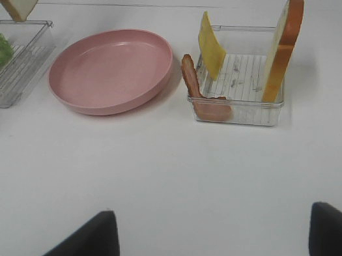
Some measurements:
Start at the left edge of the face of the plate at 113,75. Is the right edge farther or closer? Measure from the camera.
Closer.
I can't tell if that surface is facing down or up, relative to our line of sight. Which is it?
Up.
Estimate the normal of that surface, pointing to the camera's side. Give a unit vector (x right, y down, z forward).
(-0.14, -0.66, -0.74)
